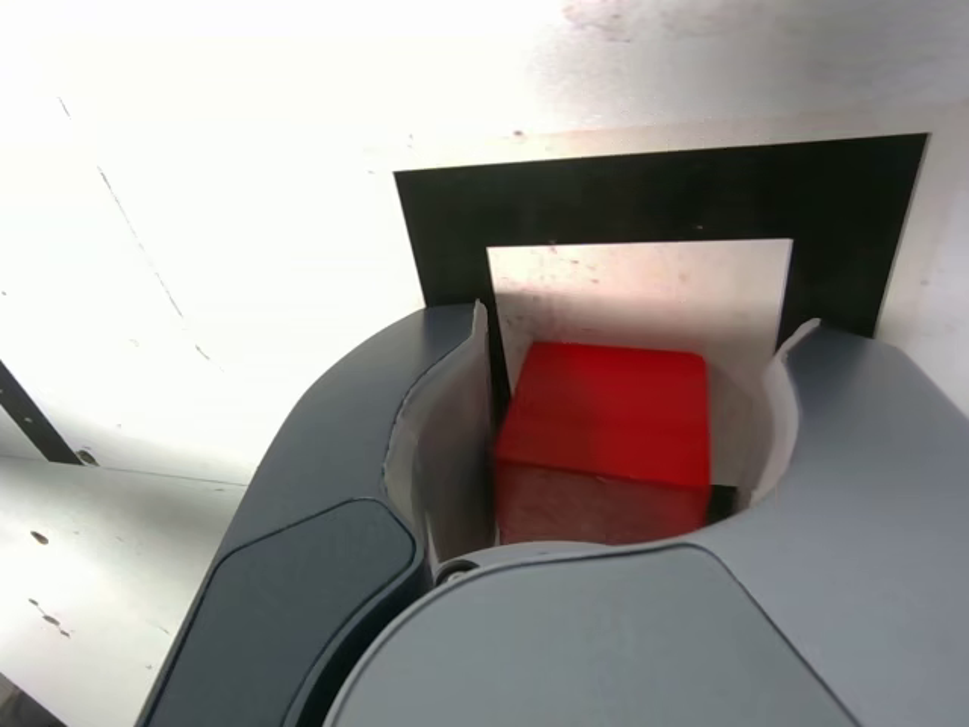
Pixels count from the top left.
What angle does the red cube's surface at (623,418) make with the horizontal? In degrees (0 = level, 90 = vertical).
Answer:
87°
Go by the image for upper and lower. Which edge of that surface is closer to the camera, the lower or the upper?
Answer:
Lower
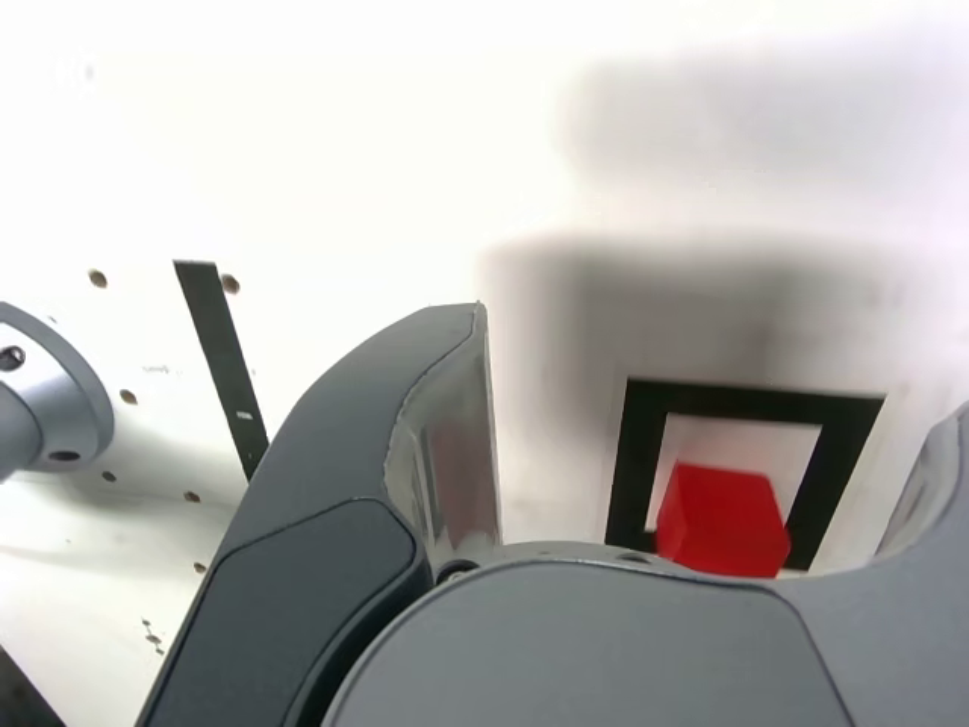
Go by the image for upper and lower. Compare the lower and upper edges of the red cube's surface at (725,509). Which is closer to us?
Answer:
Lower
